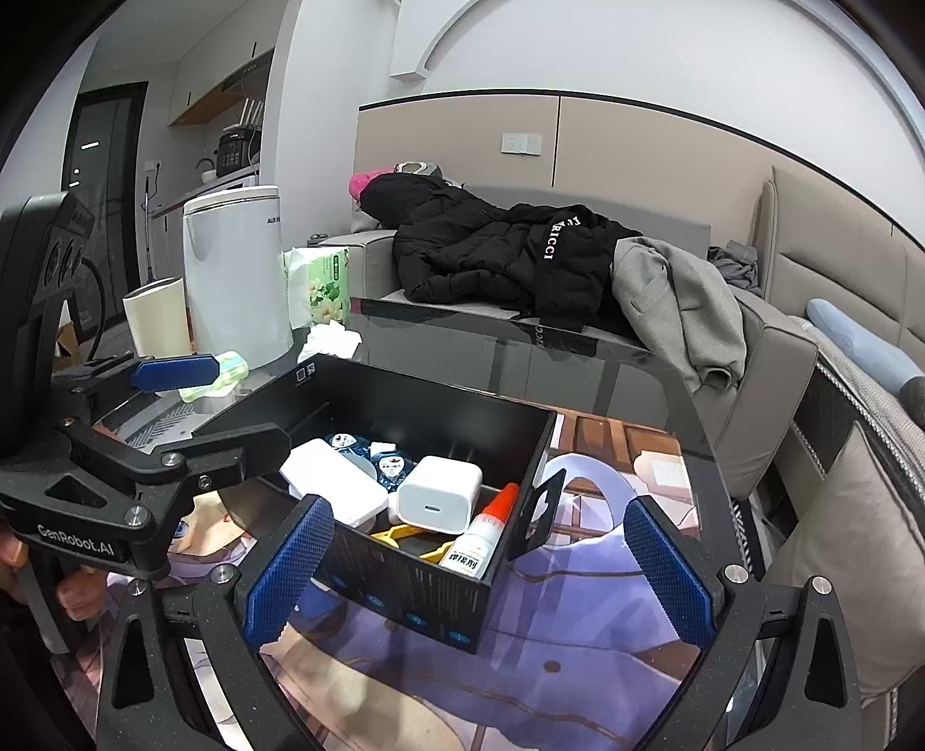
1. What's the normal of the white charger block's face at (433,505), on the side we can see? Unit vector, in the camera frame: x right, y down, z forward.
[-0.19, 0.02, -0.98]
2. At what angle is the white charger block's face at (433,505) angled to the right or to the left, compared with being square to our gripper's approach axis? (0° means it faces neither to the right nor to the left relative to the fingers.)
to the left by 9°
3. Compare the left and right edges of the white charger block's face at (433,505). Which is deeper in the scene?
the left edge
